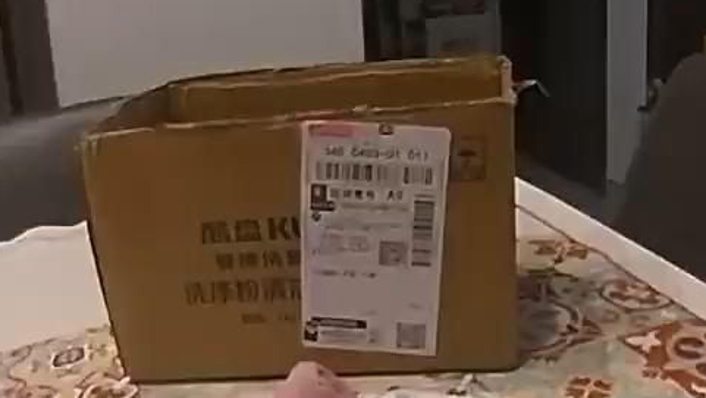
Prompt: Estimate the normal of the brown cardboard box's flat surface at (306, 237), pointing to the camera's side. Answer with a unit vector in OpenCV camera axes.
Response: x=-0.12, y=0.32, z=-0.94

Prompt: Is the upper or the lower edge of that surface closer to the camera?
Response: Upper

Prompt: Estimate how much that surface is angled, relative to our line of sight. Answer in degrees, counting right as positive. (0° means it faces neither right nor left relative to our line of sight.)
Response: -10

